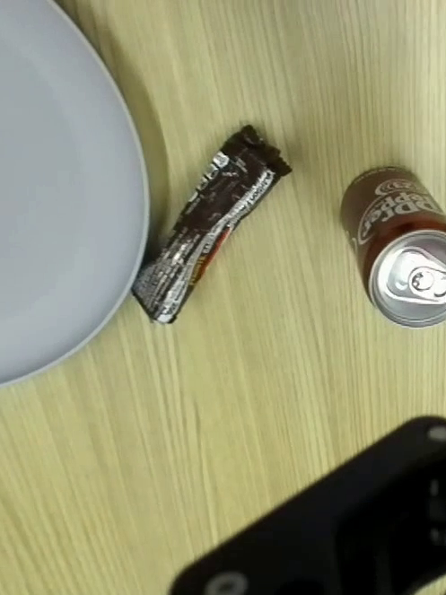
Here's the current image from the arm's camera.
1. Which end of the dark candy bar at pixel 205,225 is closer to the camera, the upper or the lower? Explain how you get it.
Ends: lower 145,316; upper 265,135
Axis, upper to lower (right, down, forward): (-0.52, 0.79, 0.33)
Result: upper
